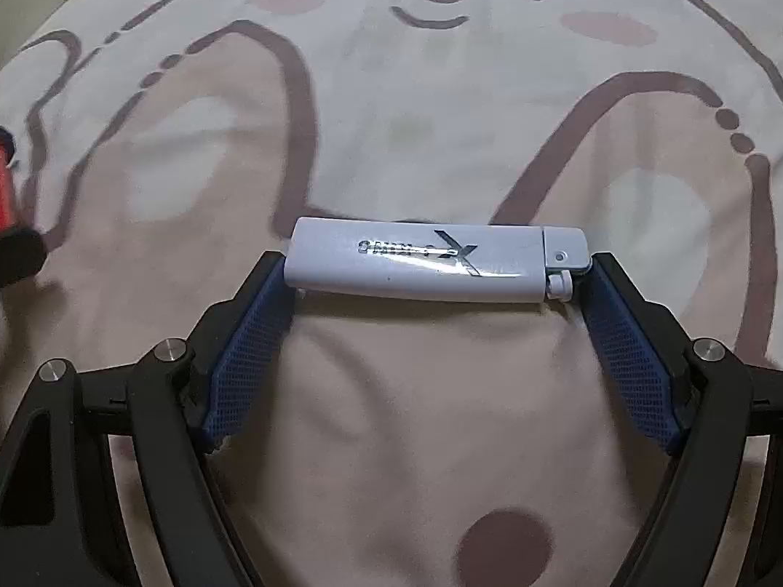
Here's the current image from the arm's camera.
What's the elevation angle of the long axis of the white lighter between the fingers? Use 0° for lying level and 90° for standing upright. 1 deg
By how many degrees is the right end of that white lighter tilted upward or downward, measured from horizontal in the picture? down by 3 deg
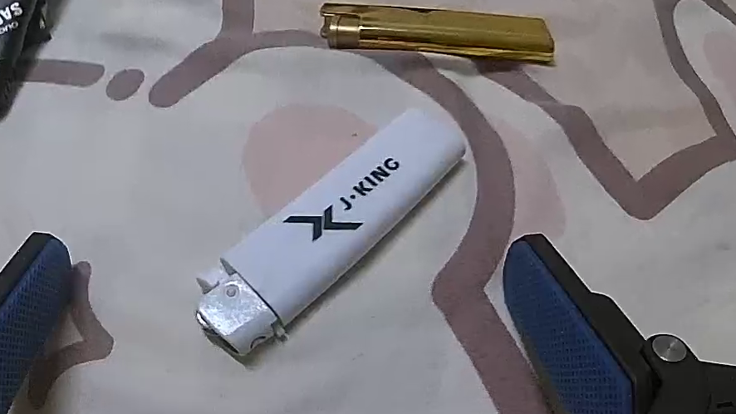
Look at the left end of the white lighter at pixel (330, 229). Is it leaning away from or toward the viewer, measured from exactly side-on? toward
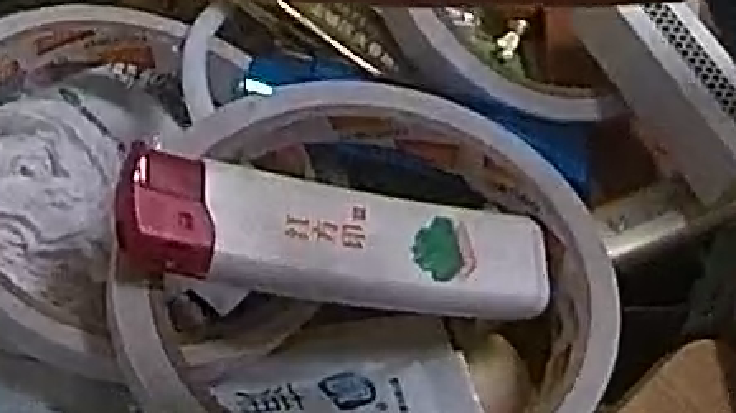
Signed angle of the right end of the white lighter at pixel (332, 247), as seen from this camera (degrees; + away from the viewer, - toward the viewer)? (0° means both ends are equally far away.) 24
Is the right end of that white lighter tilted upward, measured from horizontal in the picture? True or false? false
